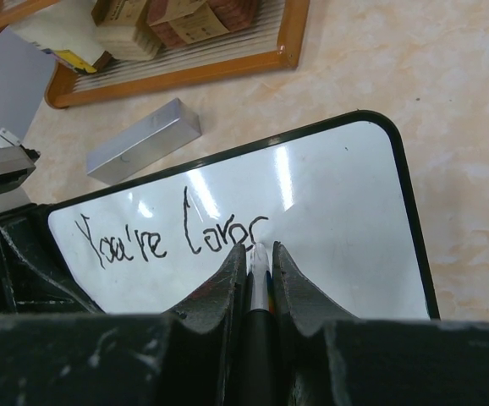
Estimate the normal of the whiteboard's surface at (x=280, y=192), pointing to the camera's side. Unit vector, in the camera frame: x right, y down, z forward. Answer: [-0.40, 0.30, -0.86]
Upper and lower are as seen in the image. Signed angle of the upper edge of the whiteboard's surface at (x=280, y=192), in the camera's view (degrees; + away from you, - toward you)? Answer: -17
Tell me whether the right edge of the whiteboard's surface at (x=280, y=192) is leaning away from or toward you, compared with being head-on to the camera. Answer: Toward.
